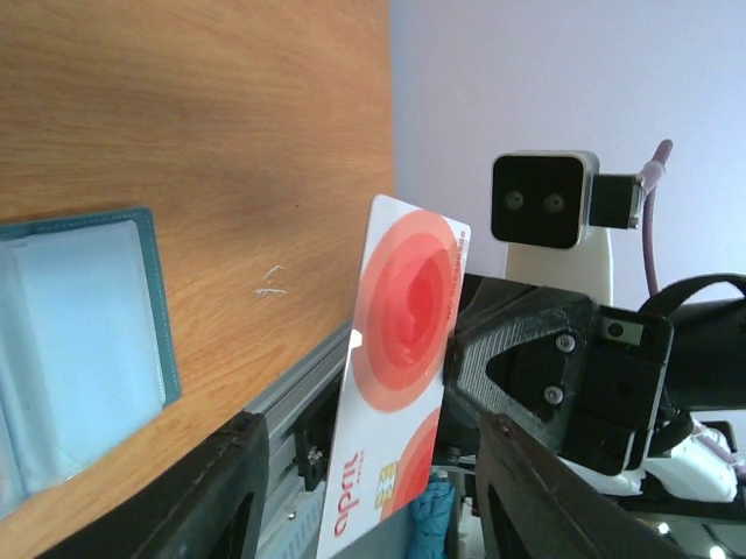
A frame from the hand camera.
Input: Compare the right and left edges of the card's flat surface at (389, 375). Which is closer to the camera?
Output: left
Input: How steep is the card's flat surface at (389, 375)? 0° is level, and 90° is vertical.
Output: 20 deg
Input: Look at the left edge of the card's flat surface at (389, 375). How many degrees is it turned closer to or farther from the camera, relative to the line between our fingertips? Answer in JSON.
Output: {"direction": "closer", "degrees": 52}
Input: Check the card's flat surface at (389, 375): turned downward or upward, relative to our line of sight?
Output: down
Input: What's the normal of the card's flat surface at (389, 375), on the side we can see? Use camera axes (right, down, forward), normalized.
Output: x=0.79, y=0.16, z=-0.59
